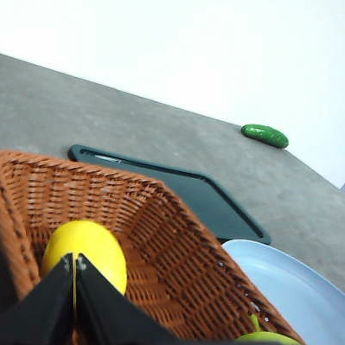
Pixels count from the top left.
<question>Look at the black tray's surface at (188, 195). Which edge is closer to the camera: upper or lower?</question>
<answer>the lower edge</answer>
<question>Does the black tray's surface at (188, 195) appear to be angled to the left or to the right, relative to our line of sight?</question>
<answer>to the right</answer>
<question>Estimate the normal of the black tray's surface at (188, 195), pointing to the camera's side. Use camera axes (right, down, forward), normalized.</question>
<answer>(0.50, -0.79, -0.34)</answer>
